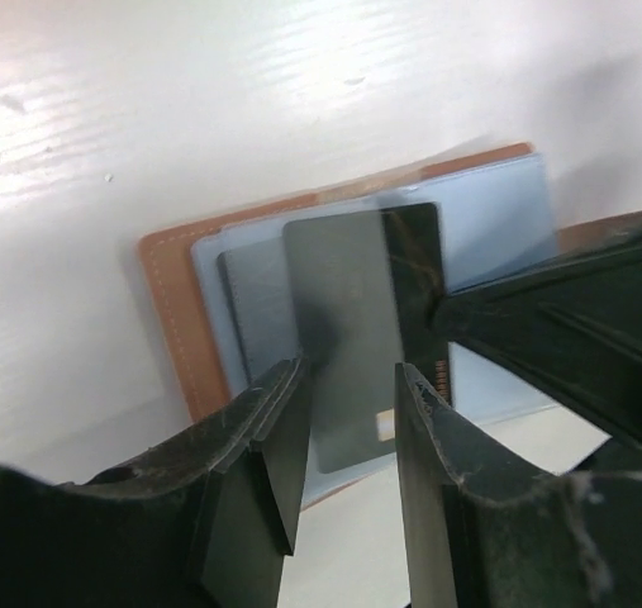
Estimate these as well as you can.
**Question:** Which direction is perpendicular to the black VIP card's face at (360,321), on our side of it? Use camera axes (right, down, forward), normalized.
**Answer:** x=0.35, y=0.13, z=-0.93

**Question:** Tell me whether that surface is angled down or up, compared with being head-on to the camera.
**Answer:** down

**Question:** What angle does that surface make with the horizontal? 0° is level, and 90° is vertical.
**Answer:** 7°

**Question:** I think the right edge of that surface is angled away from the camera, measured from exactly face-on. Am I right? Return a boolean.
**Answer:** true

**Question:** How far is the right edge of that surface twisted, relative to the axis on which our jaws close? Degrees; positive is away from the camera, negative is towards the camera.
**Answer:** 26

